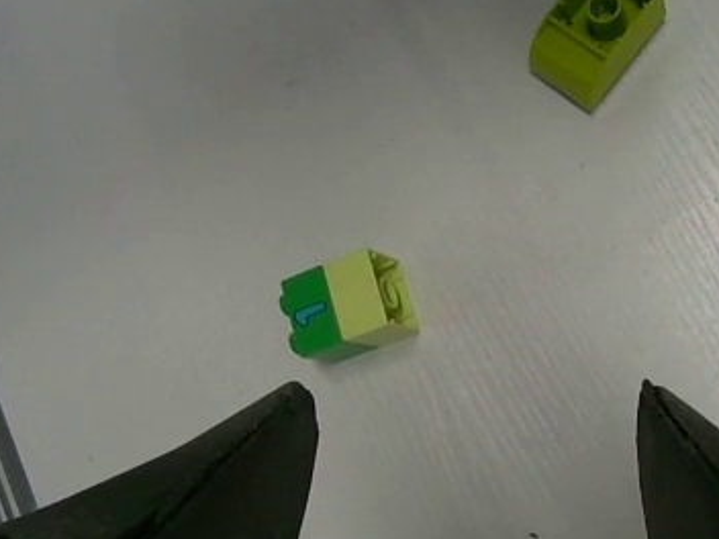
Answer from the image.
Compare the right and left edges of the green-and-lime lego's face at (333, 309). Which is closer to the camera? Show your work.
Normal (right, down, forward): x=-0.44, y=-0.16, z=-0.88
Result: right

